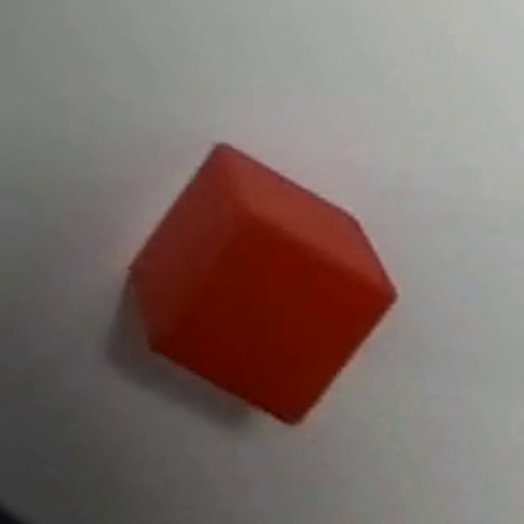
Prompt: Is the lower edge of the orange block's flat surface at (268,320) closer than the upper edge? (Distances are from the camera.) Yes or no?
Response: no

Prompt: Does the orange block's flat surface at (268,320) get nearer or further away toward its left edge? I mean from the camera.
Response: nearer

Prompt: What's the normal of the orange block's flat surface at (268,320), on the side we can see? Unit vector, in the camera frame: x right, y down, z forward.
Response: [0.13, 0.48, -0.87]

